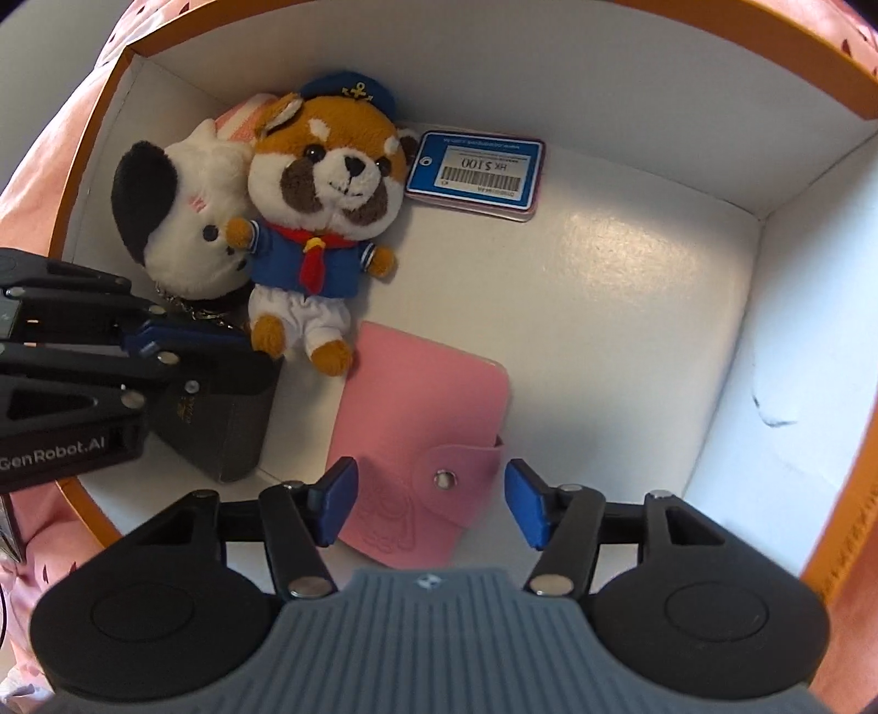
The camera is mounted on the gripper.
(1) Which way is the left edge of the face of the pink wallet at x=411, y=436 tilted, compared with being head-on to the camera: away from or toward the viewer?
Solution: away
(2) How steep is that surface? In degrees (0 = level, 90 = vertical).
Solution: 5 degrees
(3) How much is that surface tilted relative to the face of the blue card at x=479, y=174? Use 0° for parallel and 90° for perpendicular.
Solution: 4 degrees
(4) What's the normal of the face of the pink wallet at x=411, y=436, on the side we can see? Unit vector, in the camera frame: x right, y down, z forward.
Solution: [-0.30, -0.06, -0.95]
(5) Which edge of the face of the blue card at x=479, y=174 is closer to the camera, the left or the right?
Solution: right
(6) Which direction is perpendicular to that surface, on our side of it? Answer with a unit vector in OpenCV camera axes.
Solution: [-0.30, 0.01, -0.96]
